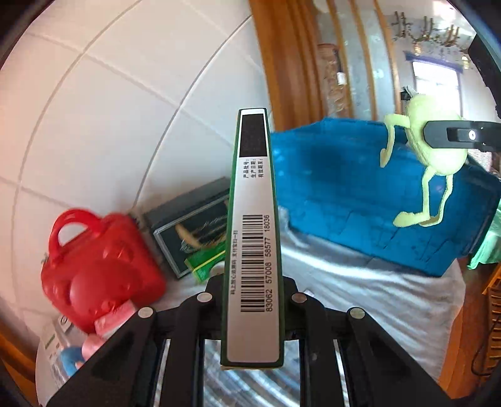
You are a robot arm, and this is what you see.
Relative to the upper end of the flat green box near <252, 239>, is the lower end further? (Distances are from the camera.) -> no
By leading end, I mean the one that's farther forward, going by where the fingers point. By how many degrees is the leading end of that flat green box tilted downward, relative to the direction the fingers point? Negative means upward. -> -44
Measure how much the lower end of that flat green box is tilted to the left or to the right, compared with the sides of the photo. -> right by 1 deg
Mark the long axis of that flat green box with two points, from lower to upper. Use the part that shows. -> <254, 369> and <249, 108>
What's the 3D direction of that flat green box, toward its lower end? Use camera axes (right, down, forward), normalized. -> [0.02, 0.83, -0.55]
